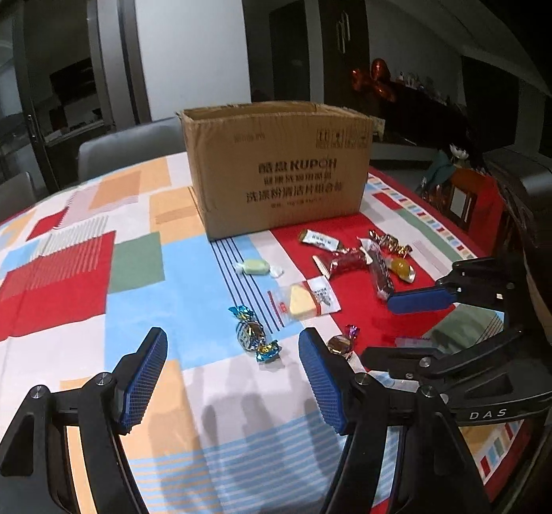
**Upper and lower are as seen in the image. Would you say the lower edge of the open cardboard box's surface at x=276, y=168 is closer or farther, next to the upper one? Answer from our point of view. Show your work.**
Normal (right, down, forward): x=0.35, y=0.65, z=-0.67
Result: farther

